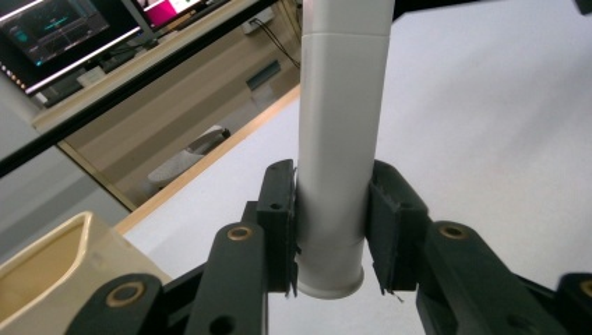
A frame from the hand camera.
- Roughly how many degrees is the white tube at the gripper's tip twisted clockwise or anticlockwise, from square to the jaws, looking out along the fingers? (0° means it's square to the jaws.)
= Clockwise by 2 degrees.
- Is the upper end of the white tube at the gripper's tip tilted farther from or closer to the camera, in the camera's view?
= Closer to the camera.
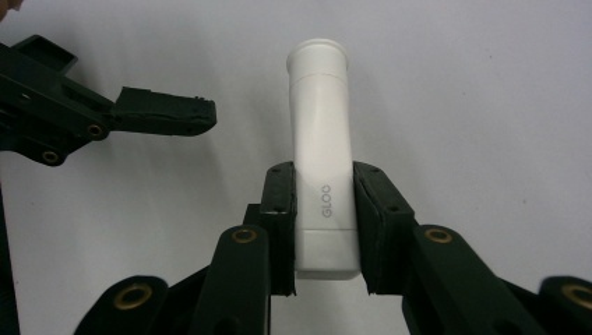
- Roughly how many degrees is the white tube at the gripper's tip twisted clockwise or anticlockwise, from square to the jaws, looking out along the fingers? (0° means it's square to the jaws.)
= Anticlockwise by 2 degrees.
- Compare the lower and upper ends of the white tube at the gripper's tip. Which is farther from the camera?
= The upper end.
